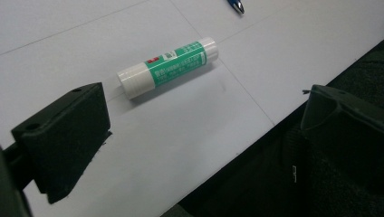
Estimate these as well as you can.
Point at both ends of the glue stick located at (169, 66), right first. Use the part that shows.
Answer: (215, 45) and (122, 87)
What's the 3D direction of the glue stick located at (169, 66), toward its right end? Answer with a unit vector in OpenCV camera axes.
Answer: (0.84, -0.46, 0.28)
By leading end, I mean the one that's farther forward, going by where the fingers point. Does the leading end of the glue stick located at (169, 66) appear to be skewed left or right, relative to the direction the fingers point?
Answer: Right.
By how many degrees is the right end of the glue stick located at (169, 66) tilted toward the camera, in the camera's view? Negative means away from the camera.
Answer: -17
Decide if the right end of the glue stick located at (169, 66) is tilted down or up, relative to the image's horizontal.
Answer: Up.
